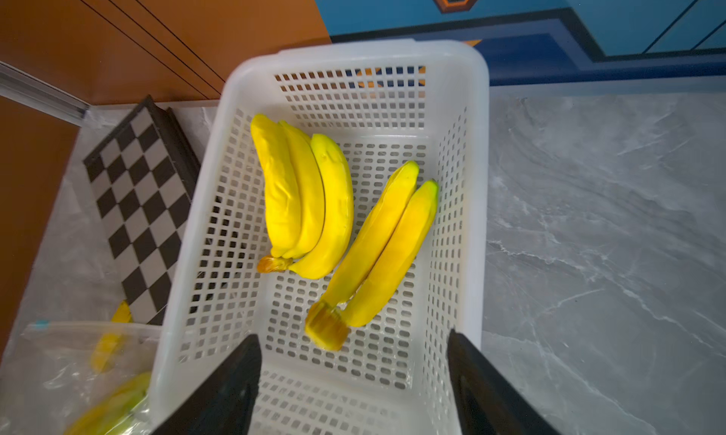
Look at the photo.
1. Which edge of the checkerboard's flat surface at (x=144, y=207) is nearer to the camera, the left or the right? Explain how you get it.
Normal (right, down, forward): x=-0.23, y=-0.17, z=-0.96
Result: The right edge
